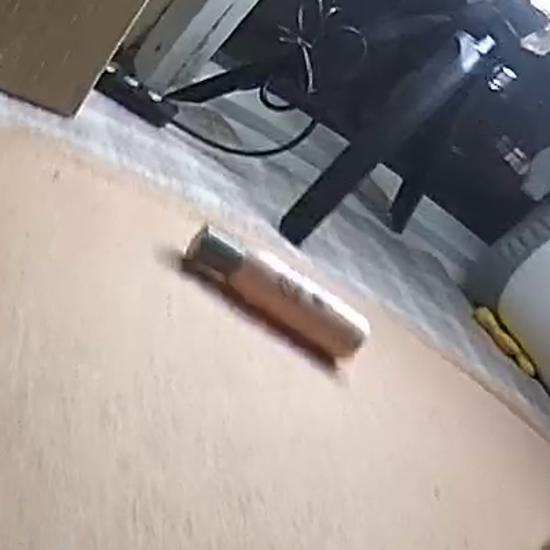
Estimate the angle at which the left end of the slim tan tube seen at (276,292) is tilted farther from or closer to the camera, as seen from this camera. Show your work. Ends: left (191,242); right (360,347)
Axis, right to left (right, down, forward): (-0.81, -0.53, -0.24)
Result: Closer to the camera by 15 degrees.
